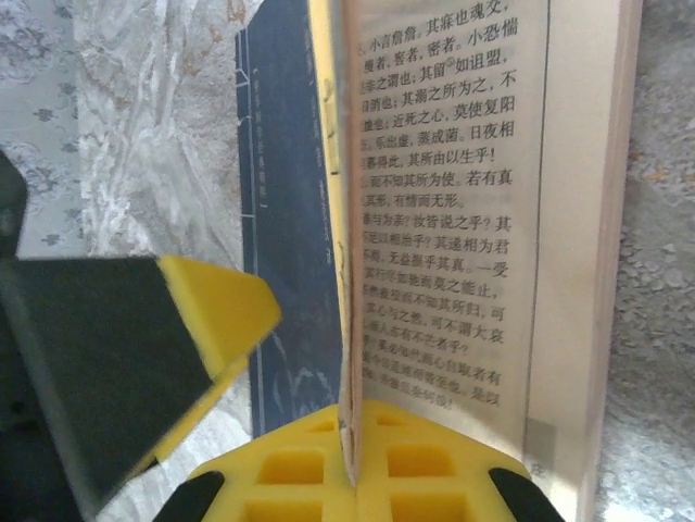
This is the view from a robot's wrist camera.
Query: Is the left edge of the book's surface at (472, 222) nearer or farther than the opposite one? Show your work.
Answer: Normal (right, down, forward): x=-0.66, y=0.11, z=-0.74
Result: farther
